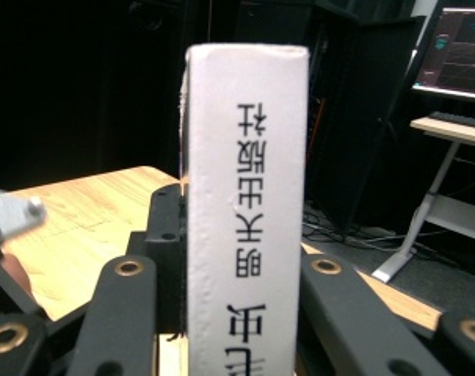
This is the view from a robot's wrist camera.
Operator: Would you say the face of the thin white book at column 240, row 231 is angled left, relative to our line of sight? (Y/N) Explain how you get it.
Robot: Normal (right, down, forward): [0.20, 0.16, -0.97]
Result: N
